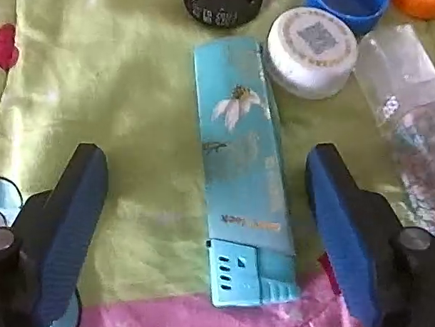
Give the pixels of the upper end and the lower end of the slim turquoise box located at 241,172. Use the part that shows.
229,37 and 251,306

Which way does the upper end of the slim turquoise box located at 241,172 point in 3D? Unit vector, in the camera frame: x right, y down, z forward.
[-0.06, -0.95, 0.32]

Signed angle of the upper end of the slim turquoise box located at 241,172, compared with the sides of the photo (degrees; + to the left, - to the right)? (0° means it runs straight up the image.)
5

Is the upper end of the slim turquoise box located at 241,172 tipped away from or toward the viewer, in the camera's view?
Away

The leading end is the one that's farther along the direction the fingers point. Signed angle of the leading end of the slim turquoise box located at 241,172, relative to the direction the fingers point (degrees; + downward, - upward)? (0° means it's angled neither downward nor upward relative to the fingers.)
-40

